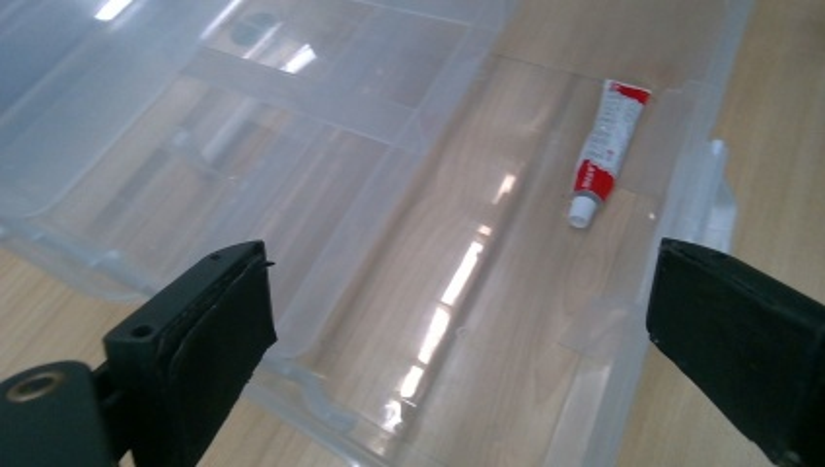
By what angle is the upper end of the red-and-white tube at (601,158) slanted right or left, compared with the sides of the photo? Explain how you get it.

Ends: upper (627,83); lower (577,226)
Result: 19 deg right

